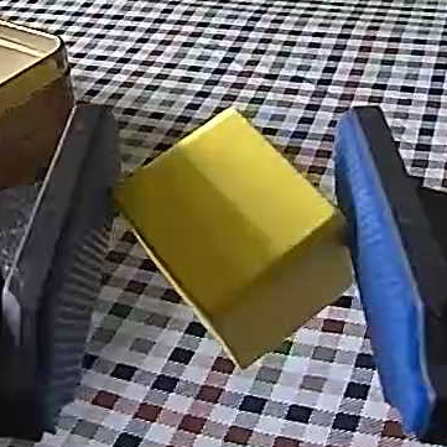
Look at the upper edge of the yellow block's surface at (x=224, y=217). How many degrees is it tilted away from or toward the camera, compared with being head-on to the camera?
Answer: 23° away from the camera
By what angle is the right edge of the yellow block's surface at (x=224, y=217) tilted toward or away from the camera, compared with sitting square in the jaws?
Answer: 11° toward the camera
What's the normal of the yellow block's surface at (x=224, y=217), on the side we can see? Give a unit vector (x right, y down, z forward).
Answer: (-0.19, -0.38, -0.91)
